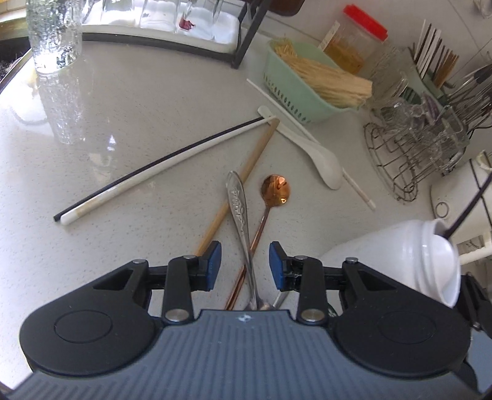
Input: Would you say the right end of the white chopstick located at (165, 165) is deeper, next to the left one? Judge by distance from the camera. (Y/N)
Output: Y
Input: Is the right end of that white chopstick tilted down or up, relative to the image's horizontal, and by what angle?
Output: 26 degrees up
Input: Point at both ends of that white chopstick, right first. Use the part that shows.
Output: (276, 116) and (61, 223)
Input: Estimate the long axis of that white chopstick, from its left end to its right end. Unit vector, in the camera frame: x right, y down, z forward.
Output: (0.71, -0.48, 0.52)
